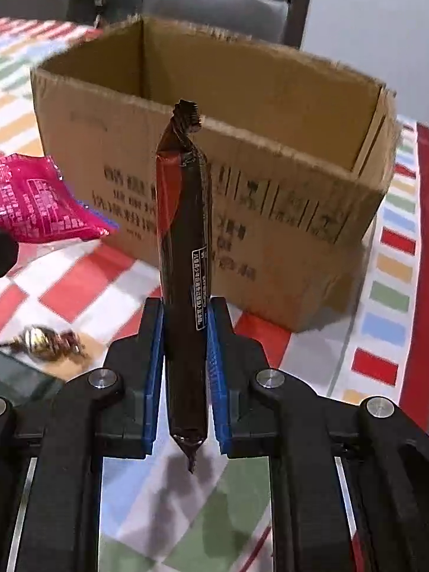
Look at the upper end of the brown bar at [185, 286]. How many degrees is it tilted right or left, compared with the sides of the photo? 1° left
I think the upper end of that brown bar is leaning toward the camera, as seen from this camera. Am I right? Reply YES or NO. YES
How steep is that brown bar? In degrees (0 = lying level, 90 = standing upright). 48°
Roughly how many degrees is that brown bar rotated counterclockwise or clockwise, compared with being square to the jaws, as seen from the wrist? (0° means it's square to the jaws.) 1° counterclockwise
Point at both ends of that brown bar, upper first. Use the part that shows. [180, 100] and [189, 470]
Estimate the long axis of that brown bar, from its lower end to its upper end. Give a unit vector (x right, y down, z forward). (-0.01, -0.96, -0.28)
